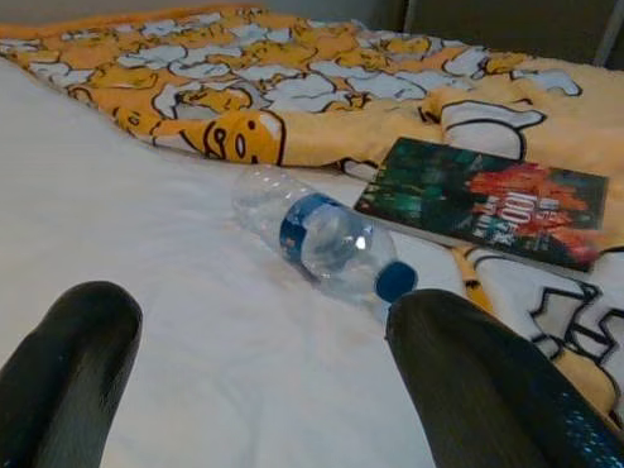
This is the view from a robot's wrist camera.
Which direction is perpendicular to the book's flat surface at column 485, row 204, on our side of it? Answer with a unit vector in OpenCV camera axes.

x=-0.01, y=-0.75, z=-0.66

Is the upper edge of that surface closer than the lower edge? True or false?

False.

